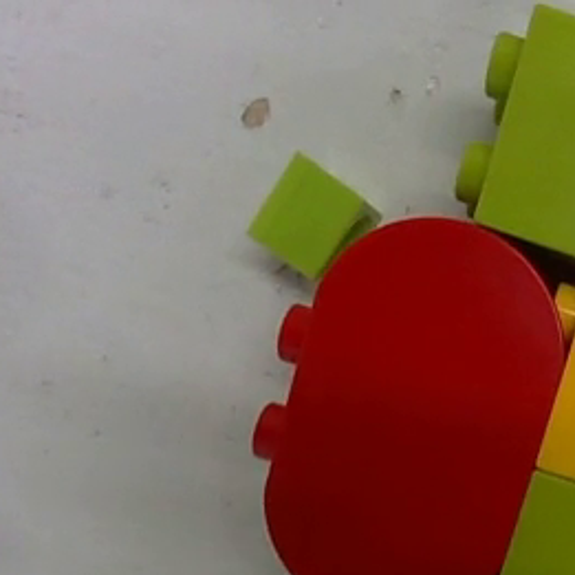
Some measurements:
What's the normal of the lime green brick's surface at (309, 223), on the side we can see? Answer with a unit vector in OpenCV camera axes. x=-0.27, y=-0.05, z=-0.96
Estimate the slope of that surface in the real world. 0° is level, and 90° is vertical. 1 degree
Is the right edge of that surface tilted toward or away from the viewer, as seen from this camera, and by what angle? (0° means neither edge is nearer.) 14 degrees toward
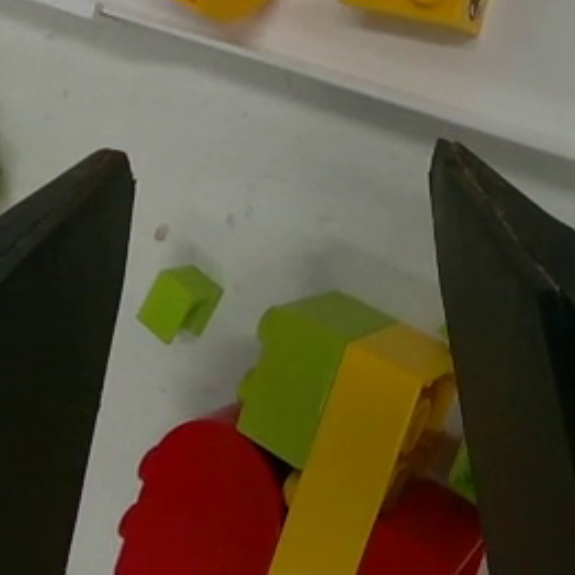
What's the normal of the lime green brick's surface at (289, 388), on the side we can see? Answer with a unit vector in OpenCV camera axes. x=-0.49, y=0.08, z=-0.87
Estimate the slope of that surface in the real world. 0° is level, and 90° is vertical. 2 degrees
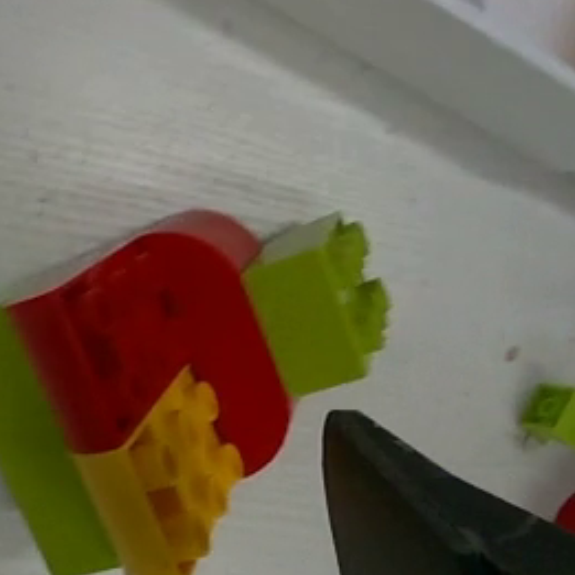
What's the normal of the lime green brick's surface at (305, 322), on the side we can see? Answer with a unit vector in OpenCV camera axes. x=-0.12, y=0.24, z=-0.96
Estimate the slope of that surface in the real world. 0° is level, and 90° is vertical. 37 degrees
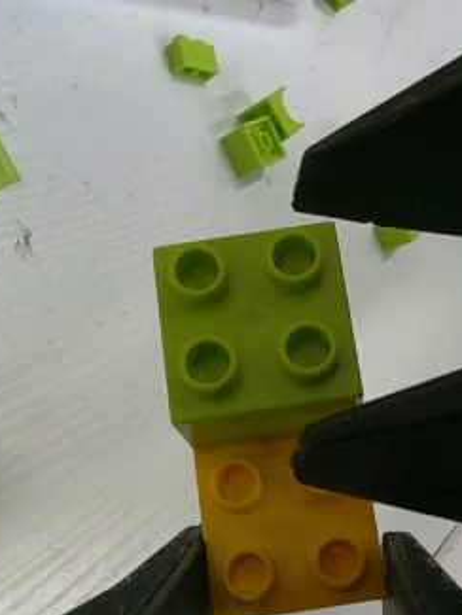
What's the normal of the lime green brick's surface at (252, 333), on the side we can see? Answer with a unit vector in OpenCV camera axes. x=-0.11, y=-0.34, z=-0.94
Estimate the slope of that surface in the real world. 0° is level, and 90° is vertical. 47 degrees
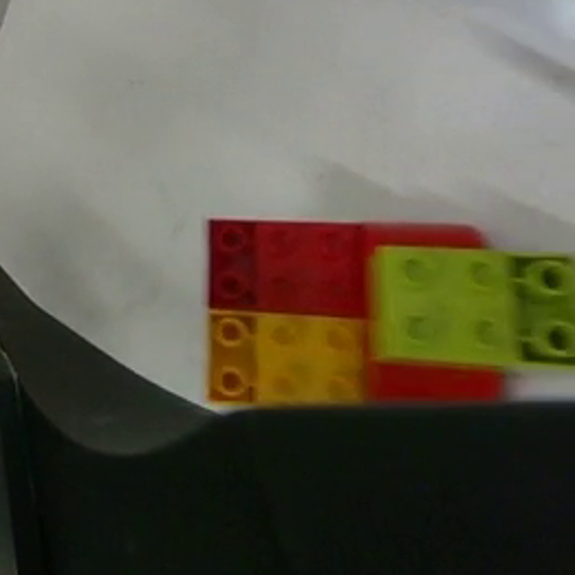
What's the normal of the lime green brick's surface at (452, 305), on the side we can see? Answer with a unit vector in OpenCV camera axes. x=0.01, y=-0.11, z=-0.99
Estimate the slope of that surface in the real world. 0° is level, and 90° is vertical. 47 degrees
